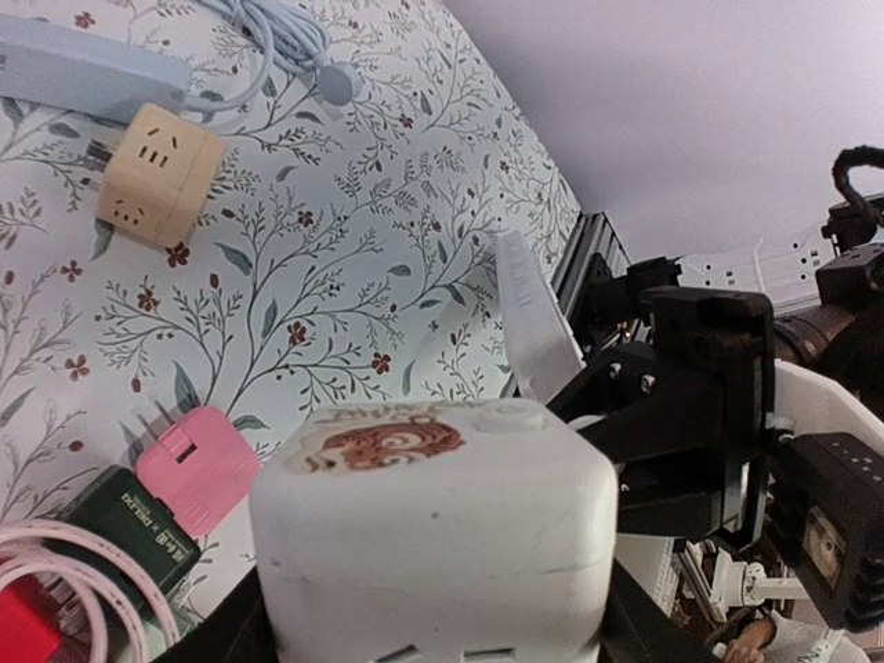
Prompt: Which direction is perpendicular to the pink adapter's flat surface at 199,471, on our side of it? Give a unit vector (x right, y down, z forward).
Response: [0.70, -0.24, -0.68]

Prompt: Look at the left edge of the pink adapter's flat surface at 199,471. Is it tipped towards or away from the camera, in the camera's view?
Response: towards

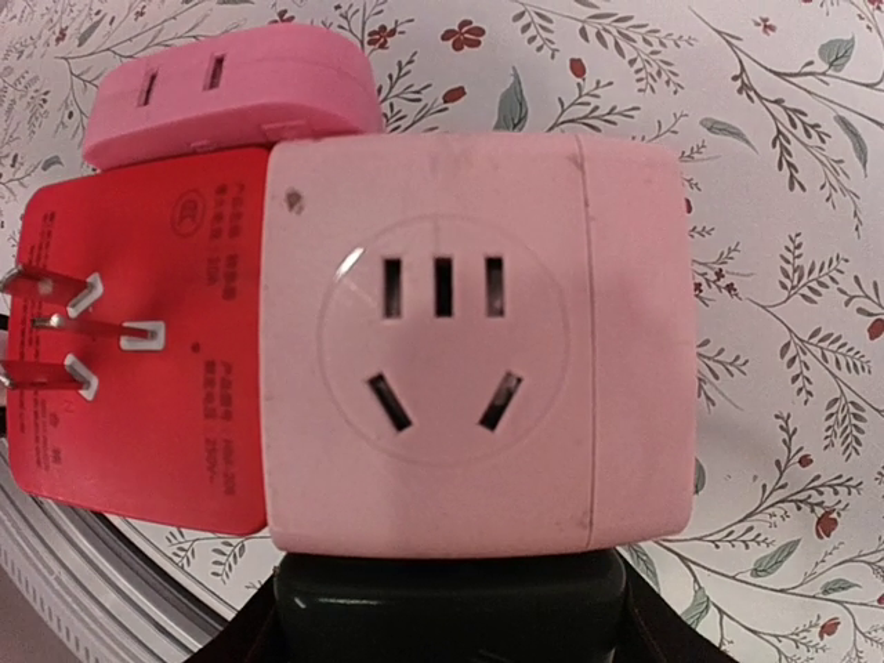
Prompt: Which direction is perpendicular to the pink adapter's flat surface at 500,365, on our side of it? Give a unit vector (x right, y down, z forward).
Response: [-0.01, -0.06, -1.00]

